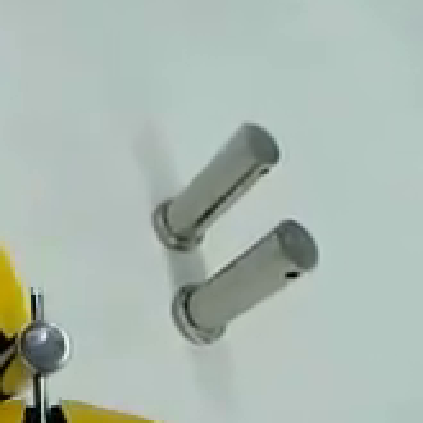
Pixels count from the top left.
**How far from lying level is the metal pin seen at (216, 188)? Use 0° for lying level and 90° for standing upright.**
88°.

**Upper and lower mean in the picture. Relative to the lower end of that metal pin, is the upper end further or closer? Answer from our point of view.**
Closer.

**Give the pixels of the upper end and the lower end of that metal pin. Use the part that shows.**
(269, 133) and (162, 241)

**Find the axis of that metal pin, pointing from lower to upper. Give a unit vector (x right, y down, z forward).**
[0.55, -0.52, -0.65]

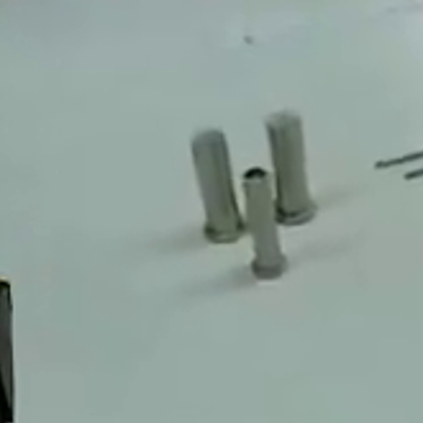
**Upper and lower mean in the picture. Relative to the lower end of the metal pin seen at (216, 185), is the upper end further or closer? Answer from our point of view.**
Closer.

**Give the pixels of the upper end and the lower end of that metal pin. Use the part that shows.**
(206, 130) and (226, 241)

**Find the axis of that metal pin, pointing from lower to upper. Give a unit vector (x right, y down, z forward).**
[-0.15, -0.78, -0.60]

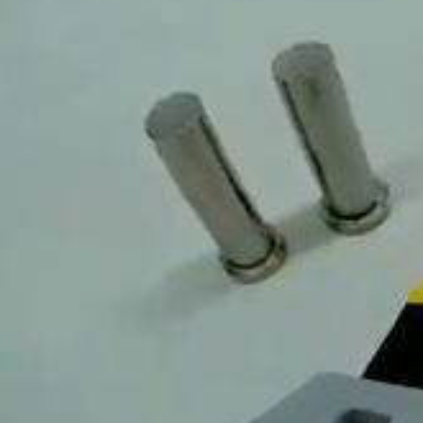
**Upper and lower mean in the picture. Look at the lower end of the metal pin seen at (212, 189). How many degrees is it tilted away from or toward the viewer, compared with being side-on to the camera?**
40° away.

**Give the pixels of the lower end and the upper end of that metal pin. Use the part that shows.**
(270, 276) and (162, 98)

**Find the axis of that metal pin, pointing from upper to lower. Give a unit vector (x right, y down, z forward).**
[0.42, 0.64, 0.64]

